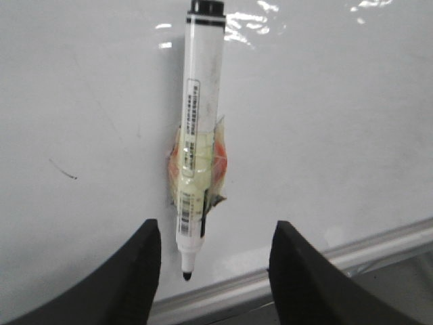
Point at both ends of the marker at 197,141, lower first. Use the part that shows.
184,279 and 209,0

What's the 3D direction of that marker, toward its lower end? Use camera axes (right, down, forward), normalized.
(-0.10, 0.90, 0.43)

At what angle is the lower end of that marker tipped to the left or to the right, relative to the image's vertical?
5 degrees to the left

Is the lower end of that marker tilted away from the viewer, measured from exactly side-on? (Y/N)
Y

